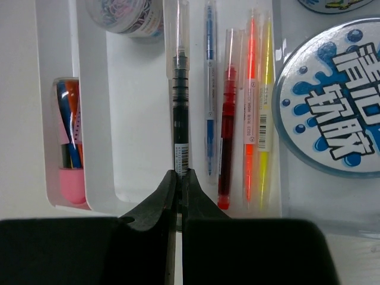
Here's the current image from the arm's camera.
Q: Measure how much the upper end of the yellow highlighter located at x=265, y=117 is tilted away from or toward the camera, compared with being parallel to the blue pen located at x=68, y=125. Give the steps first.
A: Ends: upper x=267, y=13; lower x=263, y=212
Axis, lower to upper (right, down, forward): x=0.01, y=-1.00, z=-0.05
Other ends: upper x=59, y=81; lower x=77, y=168
Other axis, lower to upper: x=-0.14, y=-0.98, z=-0.11
Result: Away from the camera by 6°.
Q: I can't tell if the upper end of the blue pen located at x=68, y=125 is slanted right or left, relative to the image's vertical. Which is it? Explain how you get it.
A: Ends: upper x=59, y=81; lower x=77, y=168
Result: Left.
